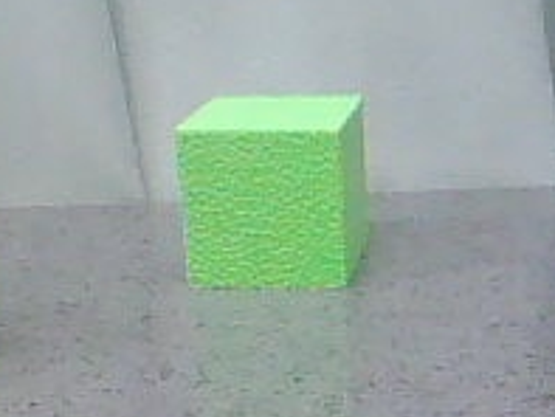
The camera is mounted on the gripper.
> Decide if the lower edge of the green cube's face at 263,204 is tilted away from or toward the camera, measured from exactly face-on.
away
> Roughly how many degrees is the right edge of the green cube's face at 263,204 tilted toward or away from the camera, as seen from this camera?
toward by 11 degrees
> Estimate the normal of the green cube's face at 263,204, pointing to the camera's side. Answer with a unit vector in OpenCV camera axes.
x=-0.18, y=0.27, z=-0.95
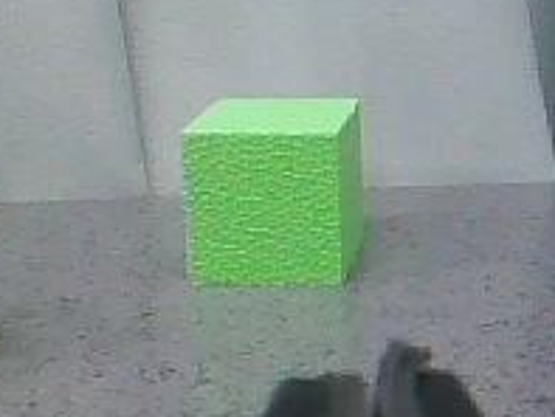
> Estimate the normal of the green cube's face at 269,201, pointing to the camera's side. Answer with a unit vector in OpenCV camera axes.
x=-0.17, y=0.29, z=-0.94
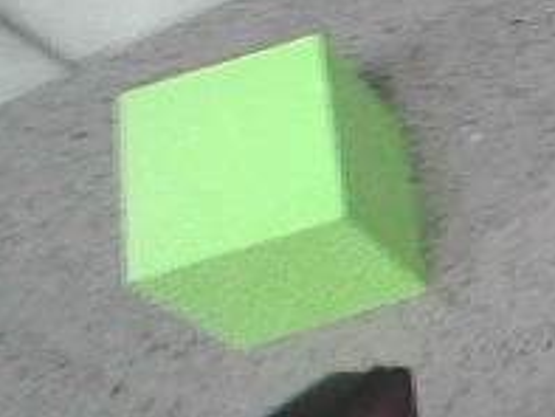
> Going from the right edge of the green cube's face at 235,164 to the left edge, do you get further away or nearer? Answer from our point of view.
further away
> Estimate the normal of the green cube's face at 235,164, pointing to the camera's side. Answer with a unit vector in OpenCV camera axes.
x=-0.43, y=-0.39, z=-0.82
